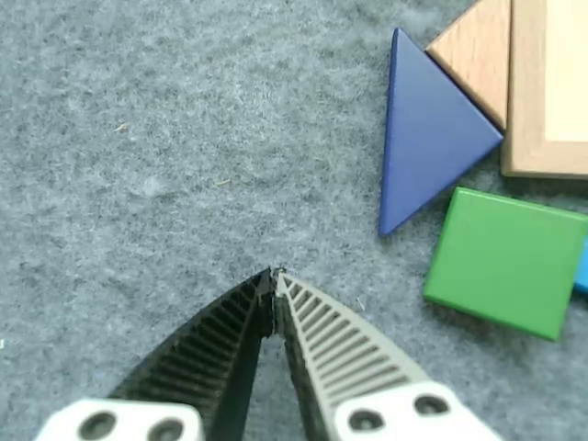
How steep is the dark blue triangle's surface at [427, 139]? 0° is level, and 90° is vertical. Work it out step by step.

Normal (right, down, forward): [-0.10, -0.07, -0.99]
Up: [-0.09, -0.07, -0.99]
Result: 1°.

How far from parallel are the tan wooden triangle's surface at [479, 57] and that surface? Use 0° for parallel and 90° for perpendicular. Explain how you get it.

Normal (right, down, forward): [-0.09, -0.07, -0.99]
Other normal: [-0.10, -0.07, -0.99]
Result: 1°.

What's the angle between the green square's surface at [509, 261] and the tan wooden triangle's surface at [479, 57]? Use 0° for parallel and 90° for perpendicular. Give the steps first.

Normal (right, down, forward): [-0.35, -0.19, -0.92]
Other normal: [-0.09, -0.07, -0.99]
Result: 17°.

